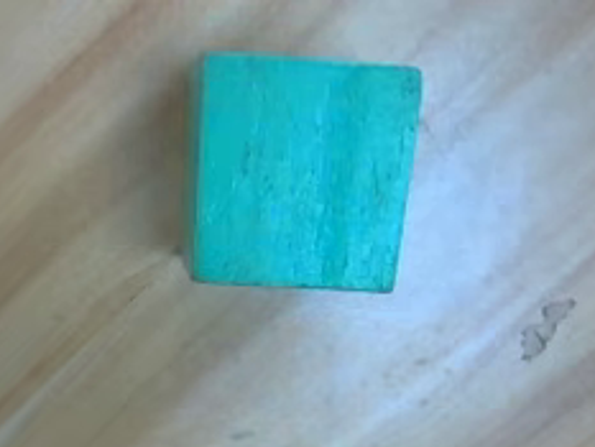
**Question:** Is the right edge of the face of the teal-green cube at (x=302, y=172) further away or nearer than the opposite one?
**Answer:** Further away.

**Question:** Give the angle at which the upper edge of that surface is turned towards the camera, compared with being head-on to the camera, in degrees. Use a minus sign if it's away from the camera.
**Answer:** 3

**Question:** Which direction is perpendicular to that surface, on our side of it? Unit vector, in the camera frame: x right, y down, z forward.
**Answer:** (0.16, 0.10, -0.98)

